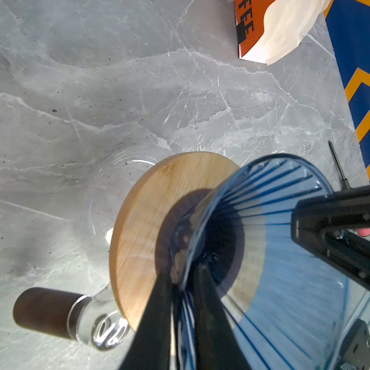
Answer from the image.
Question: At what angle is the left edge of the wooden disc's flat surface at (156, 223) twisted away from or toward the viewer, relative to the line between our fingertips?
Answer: toward by 29 degrees

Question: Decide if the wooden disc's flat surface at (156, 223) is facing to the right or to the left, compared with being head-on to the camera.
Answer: right

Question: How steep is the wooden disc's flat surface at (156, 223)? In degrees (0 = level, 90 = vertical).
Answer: 2 degrees

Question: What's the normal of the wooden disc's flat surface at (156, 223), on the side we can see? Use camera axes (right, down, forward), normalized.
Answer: (0.49, 0.05, -0.87)

